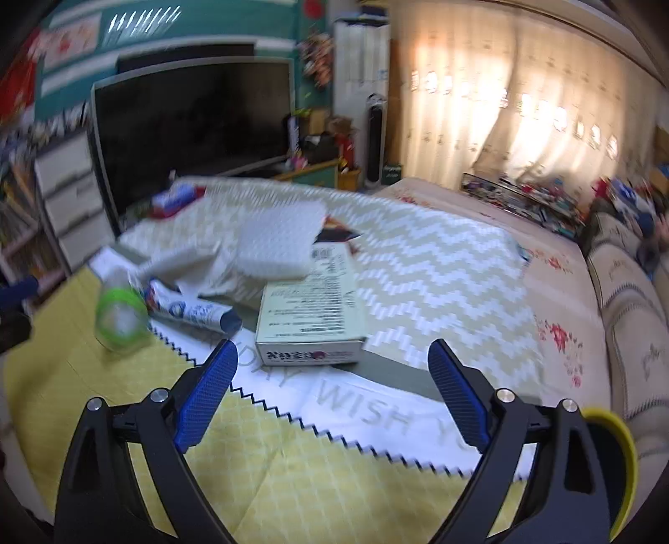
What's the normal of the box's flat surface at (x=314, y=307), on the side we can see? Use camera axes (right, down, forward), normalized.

[0.00, -0.77, -0.64]

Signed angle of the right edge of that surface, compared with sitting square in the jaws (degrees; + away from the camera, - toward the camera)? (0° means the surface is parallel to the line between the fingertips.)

0

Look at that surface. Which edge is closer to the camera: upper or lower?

The lower edge

